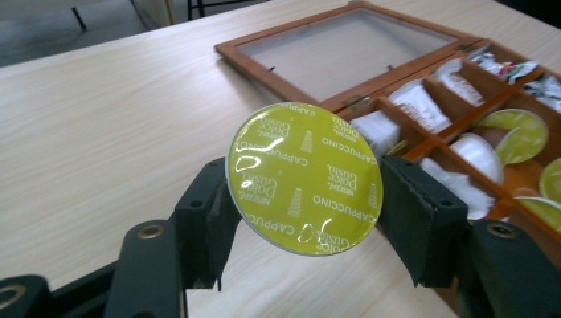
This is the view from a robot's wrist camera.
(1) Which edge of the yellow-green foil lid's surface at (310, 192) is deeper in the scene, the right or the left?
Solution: right
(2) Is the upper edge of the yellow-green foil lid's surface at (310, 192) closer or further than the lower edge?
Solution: further
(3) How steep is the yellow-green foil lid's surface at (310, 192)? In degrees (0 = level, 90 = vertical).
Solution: 18°
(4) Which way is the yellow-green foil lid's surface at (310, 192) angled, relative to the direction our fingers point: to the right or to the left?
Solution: right
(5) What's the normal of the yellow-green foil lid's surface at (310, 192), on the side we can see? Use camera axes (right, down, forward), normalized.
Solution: [0.30, -0.39, -0.87]
